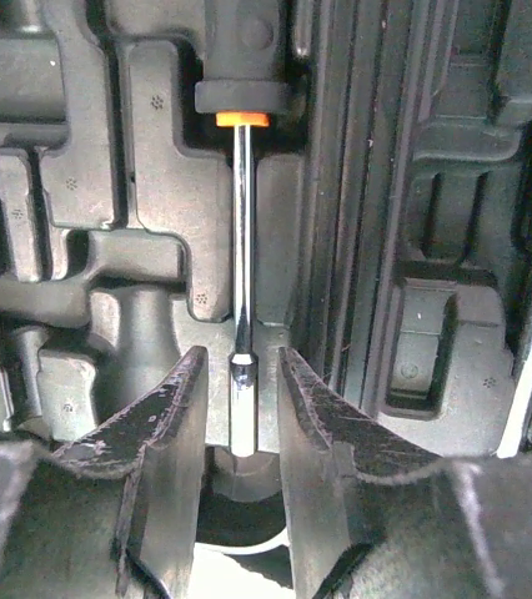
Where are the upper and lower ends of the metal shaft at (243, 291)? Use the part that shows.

(244, 125) and (242, 456)

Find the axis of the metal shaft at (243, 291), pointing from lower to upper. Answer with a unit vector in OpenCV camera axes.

(0.02, -0.94, -0.34)

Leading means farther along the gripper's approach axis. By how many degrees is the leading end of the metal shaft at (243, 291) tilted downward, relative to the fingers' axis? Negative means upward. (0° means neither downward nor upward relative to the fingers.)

-58

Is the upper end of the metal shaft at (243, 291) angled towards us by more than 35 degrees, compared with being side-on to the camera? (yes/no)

no

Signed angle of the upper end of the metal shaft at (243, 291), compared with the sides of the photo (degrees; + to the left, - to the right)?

0

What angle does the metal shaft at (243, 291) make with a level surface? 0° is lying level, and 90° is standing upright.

2 degrees

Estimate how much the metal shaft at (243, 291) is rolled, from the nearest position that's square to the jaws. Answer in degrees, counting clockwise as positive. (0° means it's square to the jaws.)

0

